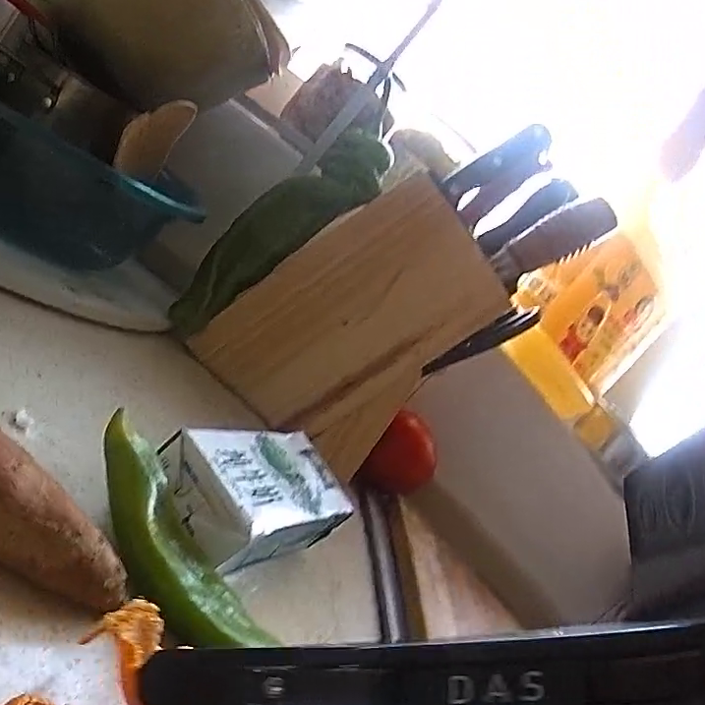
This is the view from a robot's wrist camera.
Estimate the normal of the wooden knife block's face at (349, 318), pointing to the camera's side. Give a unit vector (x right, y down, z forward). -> (-0.03, 0.17, -0.99)
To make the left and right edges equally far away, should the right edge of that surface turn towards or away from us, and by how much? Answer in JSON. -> {"turn": "away", "degrees": 2}
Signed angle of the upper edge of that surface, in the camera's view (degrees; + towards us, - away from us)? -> 7
